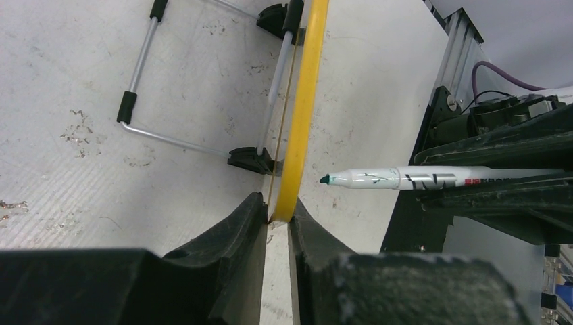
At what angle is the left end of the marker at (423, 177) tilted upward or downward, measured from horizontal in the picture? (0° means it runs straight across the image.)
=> down by 2 degrees
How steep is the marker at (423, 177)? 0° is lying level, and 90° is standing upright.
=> 23 degrees
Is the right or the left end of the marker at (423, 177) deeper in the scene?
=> right
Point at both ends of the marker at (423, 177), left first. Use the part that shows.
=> (319, 180) and (563, 173)
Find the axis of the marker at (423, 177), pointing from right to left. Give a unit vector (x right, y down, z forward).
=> x=-0.99, y=0.02, z=-0.17
